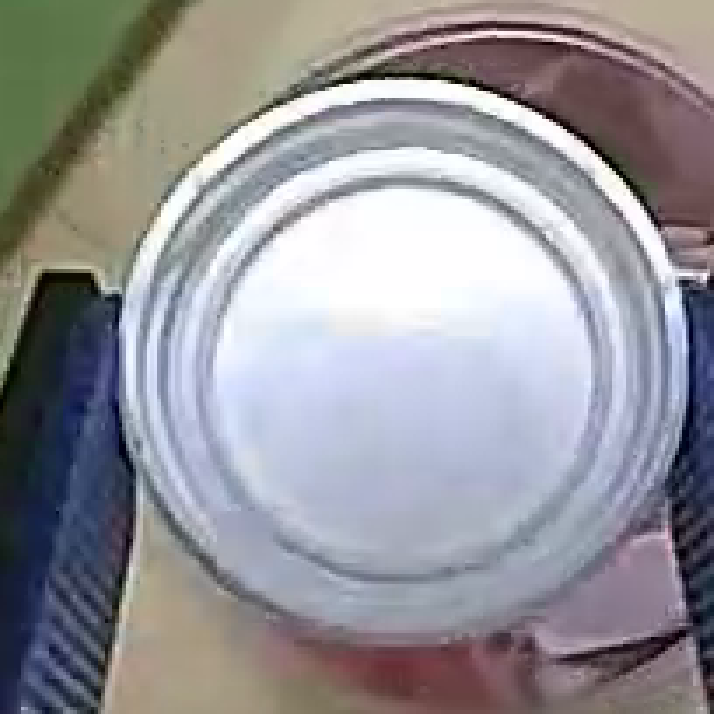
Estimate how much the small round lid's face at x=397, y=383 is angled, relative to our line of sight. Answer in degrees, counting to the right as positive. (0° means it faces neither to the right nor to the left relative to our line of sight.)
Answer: -11
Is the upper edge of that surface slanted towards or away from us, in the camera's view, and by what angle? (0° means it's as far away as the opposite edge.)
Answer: 4 degrees towards
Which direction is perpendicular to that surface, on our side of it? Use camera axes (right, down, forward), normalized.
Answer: x=-0.20, y=0.06, z=-0.98
